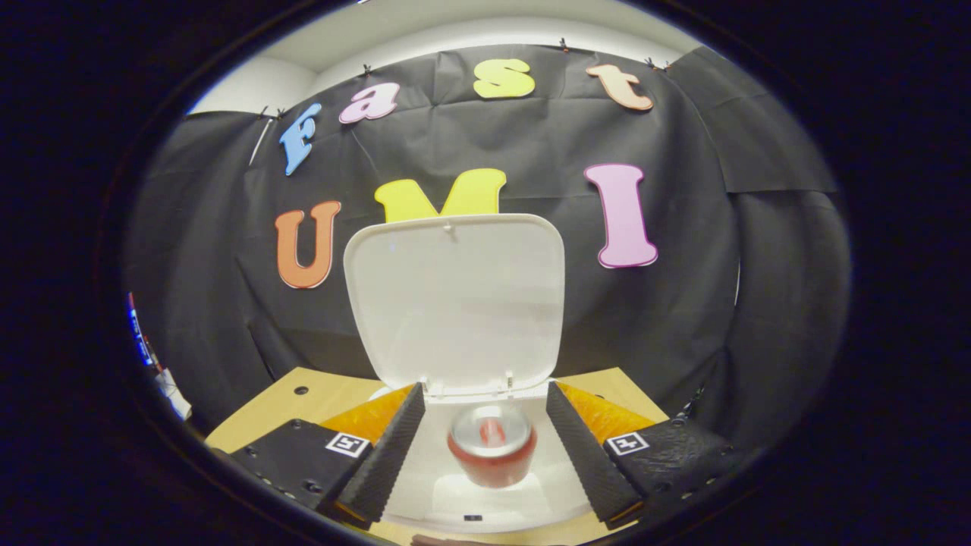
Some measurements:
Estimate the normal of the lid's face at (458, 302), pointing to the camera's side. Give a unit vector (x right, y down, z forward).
(0.07, 0.16, -0.98)
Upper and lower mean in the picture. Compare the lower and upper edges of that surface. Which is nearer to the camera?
upper
